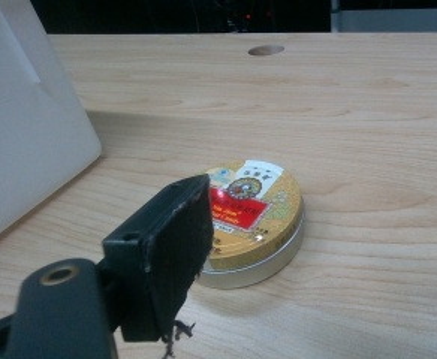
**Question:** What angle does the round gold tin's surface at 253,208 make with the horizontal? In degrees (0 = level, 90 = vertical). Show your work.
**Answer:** Normal (right, down, forward): (-0.23, -0.78, -0.59)
Up: (-0.23, -0.78, -0.58)
Result: 1°

